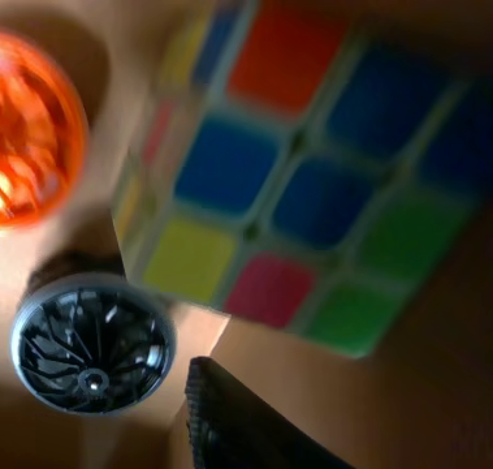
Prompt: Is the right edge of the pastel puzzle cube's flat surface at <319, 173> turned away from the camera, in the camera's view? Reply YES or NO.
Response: YES

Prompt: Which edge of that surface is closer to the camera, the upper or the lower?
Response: upper

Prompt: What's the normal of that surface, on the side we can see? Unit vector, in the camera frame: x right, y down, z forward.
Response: x=0.32, y=0.37, z=-0.87

